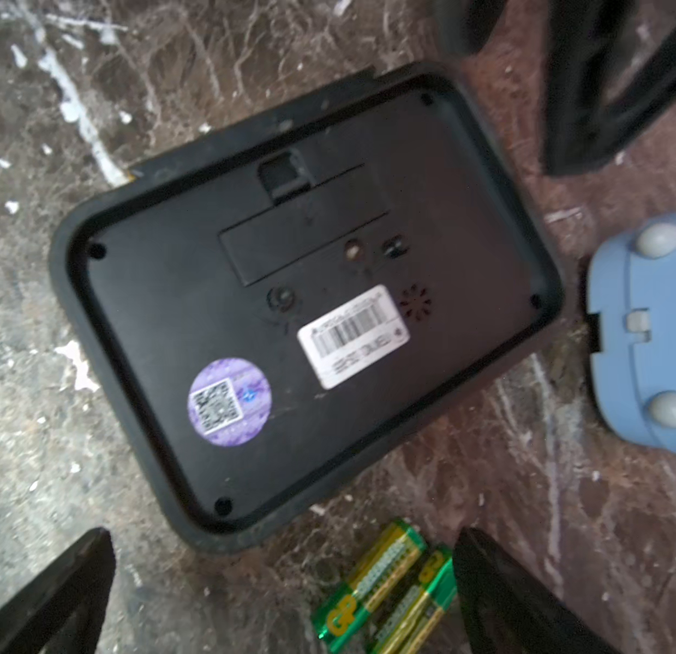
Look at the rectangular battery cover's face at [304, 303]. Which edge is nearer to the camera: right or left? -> Left.
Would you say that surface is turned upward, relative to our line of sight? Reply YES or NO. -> YES
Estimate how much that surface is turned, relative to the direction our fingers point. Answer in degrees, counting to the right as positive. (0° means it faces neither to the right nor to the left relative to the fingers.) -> 11
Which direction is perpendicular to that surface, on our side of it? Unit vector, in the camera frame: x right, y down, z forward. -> x=0.30, y=-0.15, z=-0.94
